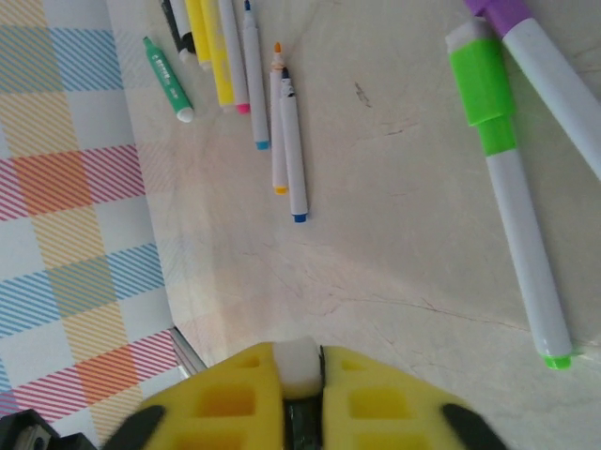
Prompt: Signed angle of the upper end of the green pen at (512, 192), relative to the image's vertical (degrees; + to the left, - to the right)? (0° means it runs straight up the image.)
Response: 14

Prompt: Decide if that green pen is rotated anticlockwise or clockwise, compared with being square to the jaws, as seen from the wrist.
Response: anticlockwise

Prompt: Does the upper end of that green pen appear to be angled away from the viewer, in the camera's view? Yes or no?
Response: no

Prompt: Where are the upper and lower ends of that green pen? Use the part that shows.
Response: (469, 21) and (555, 368)

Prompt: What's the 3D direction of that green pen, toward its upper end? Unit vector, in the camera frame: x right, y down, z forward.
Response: (-0.31, -0.94, -0.13)

